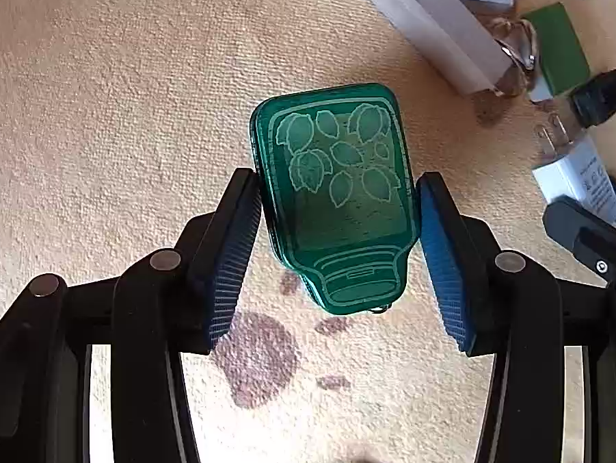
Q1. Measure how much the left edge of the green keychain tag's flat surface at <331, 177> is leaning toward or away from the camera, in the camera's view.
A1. 7° toward the camera.

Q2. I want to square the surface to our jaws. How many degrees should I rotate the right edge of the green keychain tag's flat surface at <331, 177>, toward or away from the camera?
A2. Turn it 7° toward the camera.

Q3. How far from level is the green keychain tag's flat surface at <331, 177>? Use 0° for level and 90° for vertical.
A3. 5°.

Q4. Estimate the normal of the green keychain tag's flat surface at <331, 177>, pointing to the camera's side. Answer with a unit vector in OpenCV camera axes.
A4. (0.07, 0.19, -0.98)

